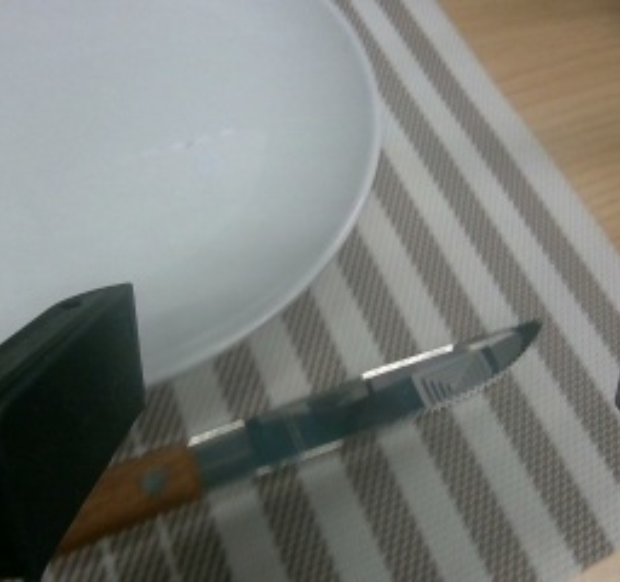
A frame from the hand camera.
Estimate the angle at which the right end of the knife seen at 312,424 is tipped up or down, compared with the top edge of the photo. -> 22 degrees up.
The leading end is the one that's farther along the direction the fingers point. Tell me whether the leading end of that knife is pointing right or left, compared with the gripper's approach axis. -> Right.
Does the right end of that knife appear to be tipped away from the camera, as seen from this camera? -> Yes.
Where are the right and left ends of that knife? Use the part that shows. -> 543,332 and 53,526
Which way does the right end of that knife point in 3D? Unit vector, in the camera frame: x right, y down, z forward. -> [0.91, -0.27, 0.31]
